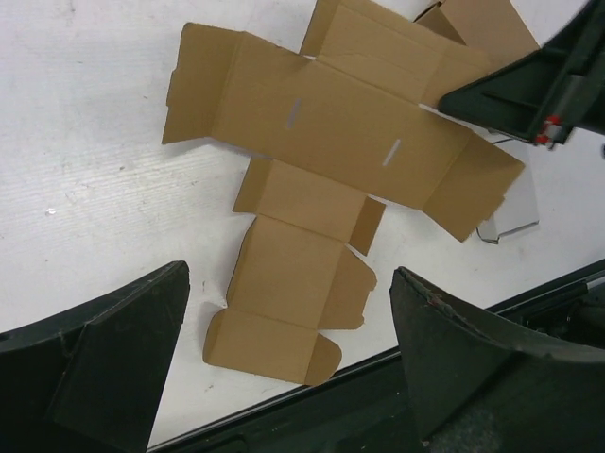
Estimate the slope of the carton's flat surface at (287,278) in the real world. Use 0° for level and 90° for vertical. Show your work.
Normal (right, down, forward): (0.22, 0.11, -0.97)
Up: (0.35, 0.01, -0.94)
Result: 9°
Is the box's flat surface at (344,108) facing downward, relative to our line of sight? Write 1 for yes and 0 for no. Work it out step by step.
Normal (right, down, forward): (-0.01, 0.51, -0.86)
Result: 1
